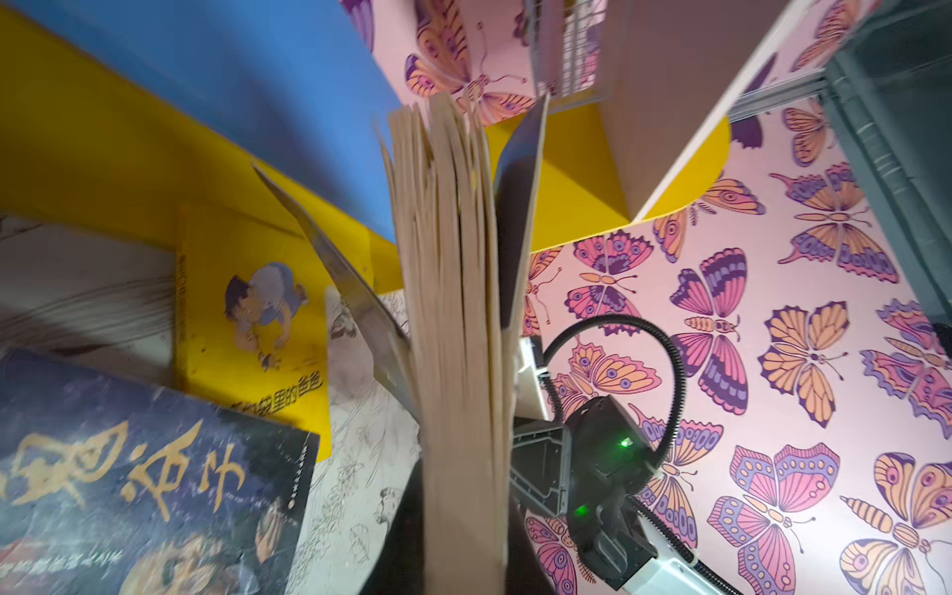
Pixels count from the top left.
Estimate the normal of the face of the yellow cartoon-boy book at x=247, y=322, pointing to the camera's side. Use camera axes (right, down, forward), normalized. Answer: (0.96, -0.17, -0.22)
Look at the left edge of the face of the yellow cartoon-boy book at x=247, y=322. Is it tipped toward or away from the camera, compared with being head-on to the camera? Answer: Toward.
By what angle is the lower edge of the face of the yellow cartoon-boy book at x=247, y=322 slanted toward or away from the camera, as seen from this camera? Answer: Toward by 10 degrees.
